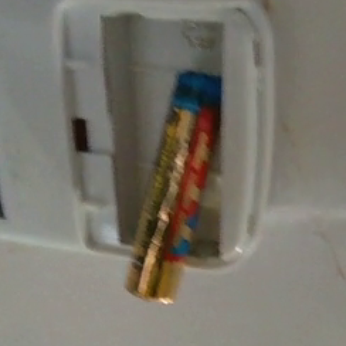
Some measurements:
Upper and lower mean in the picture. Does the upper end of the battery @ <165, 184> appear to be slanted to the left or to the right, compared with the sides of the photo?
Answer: Right.
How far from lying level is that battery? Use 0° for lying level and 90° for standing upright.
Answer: 13 degrees.
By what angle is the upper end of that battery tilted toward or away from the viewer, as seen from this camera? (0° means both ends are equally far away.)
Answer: 17 degrees toward.
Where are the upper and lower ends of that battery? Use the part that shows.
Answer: <193, 70> and <138, 297>
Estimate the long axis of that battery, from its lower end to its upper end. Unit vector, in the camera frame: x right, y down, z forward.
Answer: x=0.23, y=-0.94, z=-0.25
